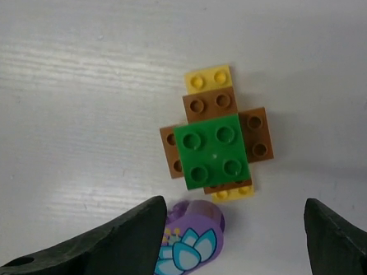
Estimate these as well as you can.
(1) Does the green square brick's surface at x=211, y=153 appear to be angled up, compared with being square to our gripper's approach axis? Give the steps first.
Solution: Normal (right, down, forward): (-0.15, 0.09, -0.98)
Fingers: (0.13, -0.71, 0.69)
Result: yep
